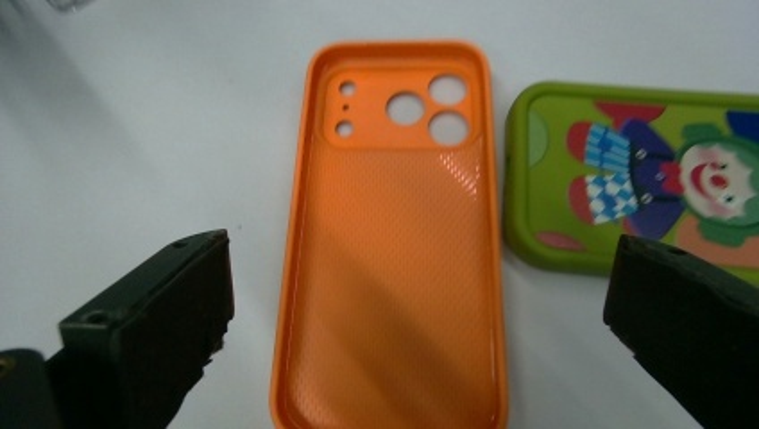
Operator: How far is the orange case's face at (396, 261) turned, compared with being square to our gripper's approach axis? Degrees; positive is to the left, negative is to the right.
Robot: 6
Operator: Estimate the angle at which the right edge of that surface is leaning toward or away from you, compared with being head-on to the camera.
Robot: 2° toward
